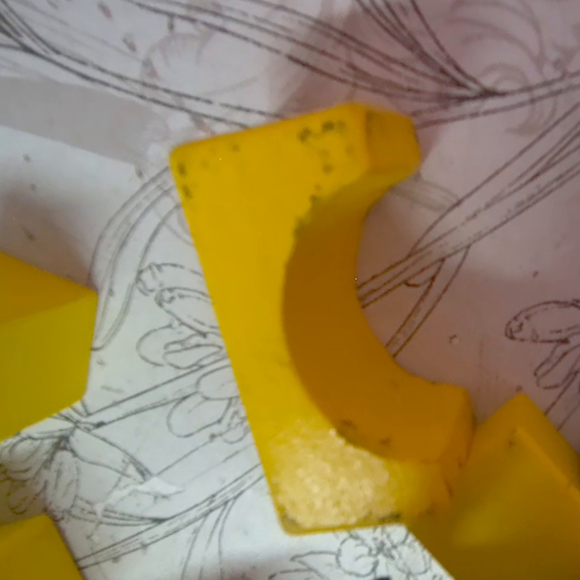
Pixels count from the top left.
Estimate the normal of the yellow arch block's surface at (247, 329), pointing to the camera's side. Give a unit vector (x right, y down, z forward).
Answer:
(-0.44, 0.22, -0.87)
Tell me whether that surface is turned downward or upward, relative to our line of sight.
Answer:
Down.
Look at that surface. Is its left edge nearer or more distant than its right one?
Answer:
More distant.
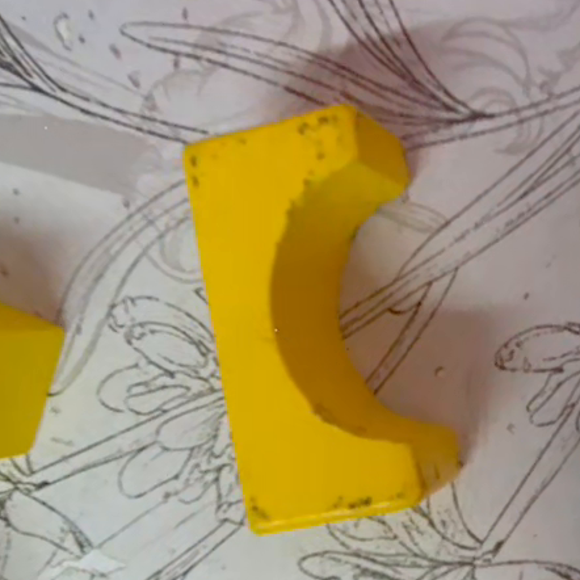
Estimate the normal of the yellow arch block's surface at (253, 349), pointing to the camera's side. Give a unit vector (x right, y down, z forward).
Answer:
(-0.39, -0.06, -0.92)
